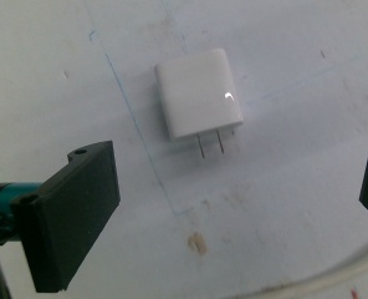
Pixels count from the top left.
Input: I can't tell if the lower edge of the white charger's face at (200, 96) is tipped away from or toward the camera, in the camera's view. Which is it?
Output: Toward the camera.
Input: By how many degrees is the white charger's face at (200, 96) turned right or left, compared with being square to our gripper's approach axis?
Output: 1 deg right.
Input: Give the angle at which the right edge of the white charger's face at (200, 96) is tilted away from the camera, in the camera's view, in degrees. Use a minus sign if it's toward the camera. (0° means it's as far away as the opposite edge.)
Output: -2
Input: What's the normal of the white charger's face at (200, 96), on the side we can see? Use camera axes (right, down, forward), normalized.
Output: x=-0.10, y=-0.08, z=-0.99
